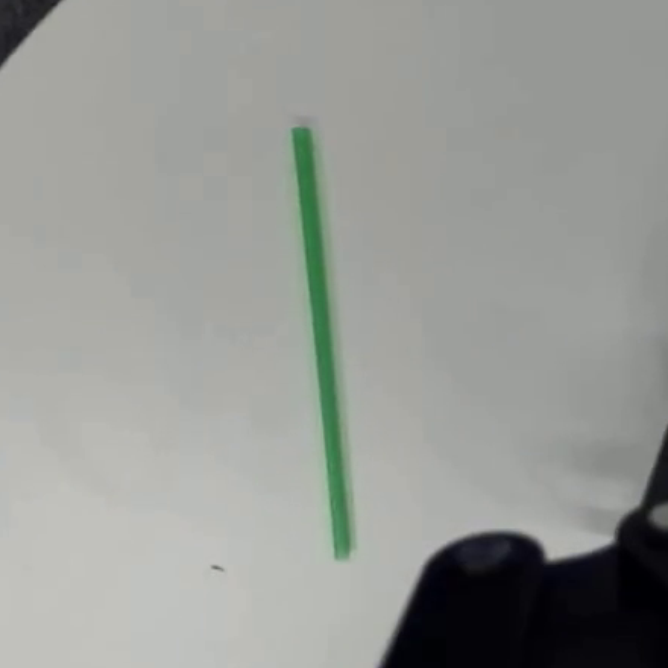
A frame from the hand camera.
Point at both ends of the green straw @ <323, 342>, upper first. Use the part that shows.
<302, 126> and <344, 559>
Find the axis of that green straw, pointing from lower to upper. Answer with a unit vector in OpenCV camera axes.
[-0.09, -0.93, -0.36]
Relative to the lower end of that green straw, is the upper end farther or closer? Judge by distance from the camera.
closer
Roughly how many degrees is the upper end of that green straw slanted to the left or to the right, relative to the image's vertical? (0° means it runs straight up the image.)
6° left
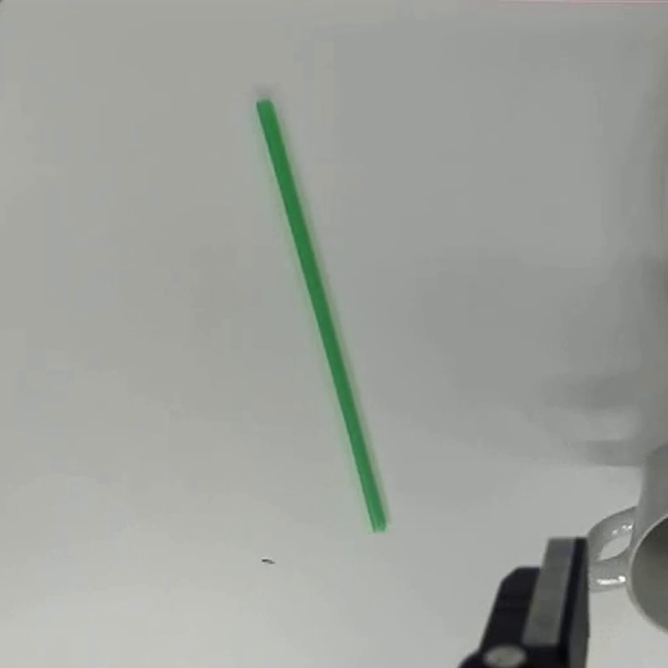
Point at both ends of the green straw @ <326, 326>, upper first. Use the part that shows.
<263, 99> and <382, 531>
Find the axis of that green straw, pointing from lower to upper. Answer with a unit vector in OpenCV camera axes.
[-0.22, -0.94, -0.25]
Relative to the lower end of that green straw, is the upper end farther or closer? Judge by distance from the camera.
closer
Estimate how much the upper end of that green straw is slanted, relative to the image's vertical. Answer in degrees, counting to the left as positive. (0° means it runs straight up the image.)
15
